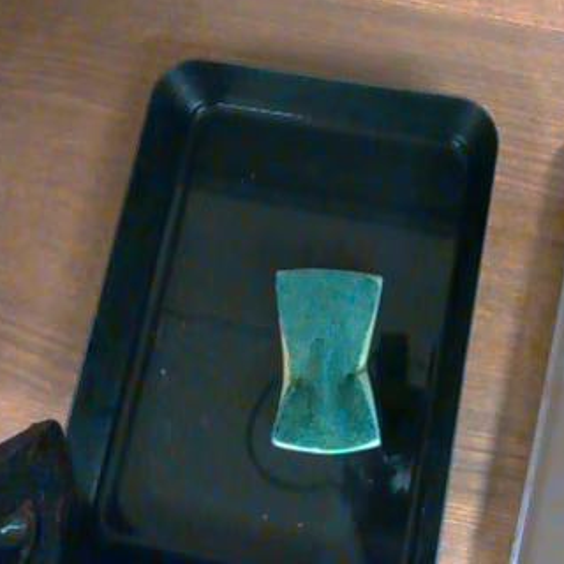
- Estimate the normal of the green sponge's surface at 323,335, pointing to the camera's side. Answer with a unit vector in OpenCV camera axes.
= [-0.11, -0.07, -0.99]
